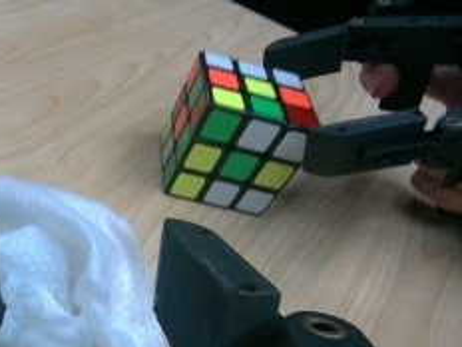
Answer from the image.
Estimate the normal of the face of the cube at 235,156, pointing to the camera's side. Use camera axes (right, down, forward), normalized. [0.12, 0.63, -0.77]
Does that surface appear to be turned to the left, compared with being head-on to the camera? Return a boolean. False
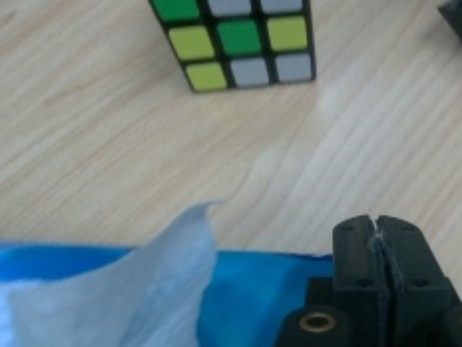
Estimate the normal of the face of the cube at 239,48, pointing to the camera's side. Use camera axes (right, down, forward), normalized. [0.00, 0.85, -0.53]
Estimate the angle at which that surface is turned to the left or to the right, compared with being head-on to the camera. To the left by 1 deg
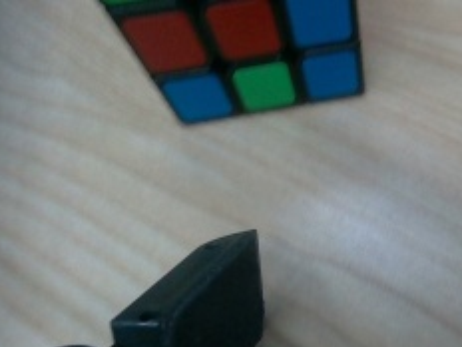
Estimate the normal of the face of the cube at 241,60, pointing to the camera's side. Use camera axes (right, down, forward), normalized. [0.01, 0.78, -0.63]
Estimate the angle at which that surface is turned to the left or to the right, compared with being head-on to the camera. 0 deg
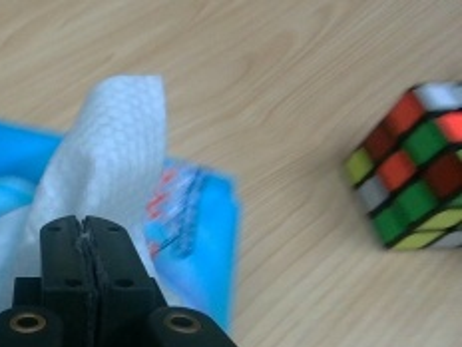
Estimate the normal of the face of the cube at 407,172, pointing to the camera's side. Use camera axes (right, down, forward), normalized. [-0.89, 0.02, -0.45]
